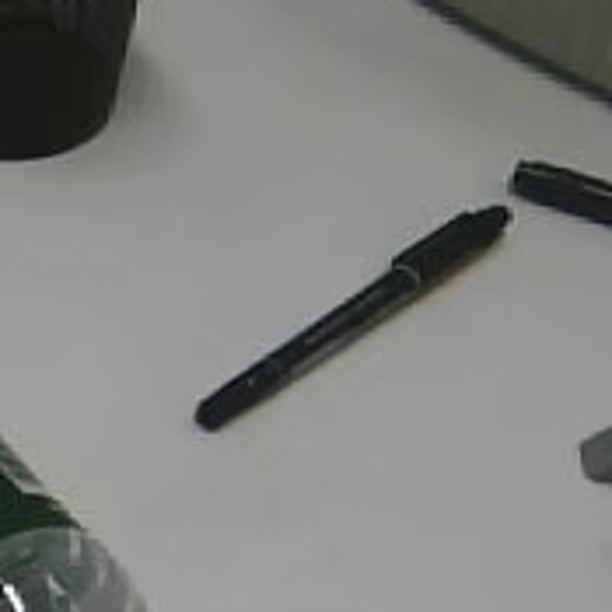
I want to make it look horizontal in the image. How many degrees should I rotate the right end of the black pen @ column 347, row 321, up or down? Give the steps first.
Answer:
Ends: right column 506, row 209; left column 200, row 424
Result: Turn it down by 35 degrees.
